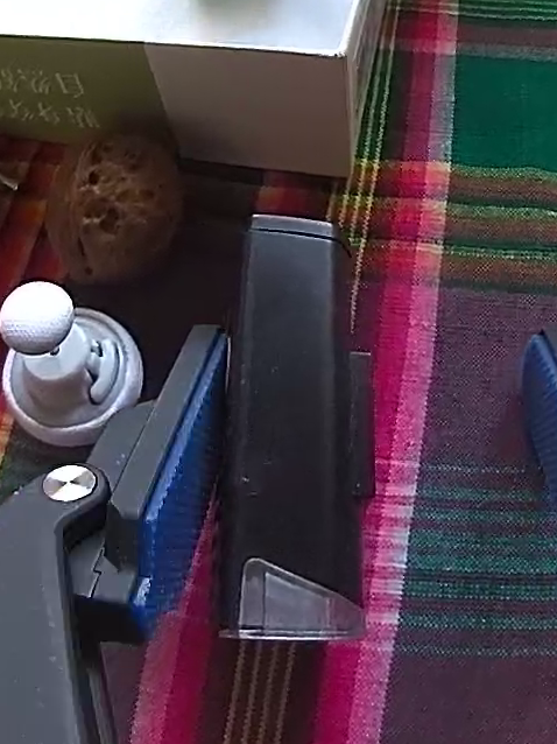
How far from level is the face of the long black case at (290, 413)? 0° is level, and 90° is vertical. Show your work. Normal (right, down, forward): [-0.04, -0.38, -0.92]
Up: [-0.12, -0.37, -0.92]
Result: 5 degrees
